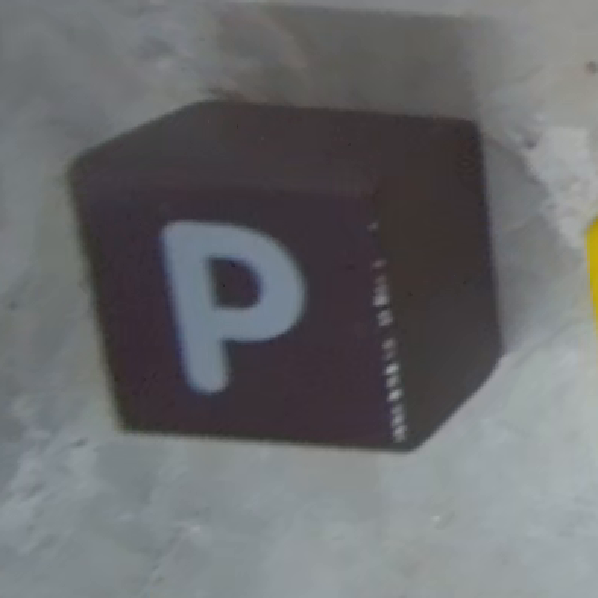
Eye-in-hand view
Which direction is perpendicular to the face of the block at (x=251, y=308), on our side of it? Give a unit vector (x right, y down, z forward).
[-0.61, 0.47, -0.64]
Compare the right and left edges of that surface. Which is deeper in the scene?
the left edge
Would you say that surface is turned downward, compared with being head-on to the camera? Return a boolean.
true
